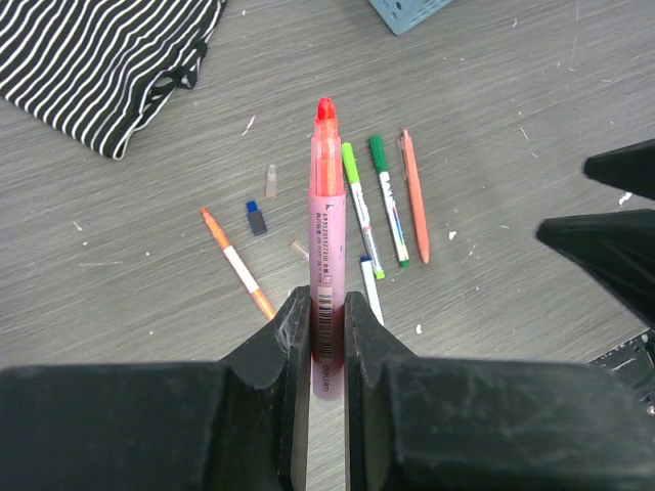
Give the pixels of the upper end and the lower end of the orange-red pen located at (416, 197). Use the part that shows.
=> (404, 129) and (427, 263)
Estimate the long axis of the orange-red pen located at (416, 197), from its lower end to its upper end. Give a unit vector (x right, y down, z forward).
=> (-0.14, -0.99, 0.09)
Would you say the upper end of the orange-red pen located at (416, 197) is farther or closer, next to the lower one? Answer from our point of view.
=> farther
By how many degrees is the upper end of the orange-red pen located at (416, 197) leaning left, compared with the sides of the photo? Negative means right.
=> 9
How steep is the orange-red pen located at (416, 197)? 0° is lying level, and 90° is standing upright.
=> 0 degrees
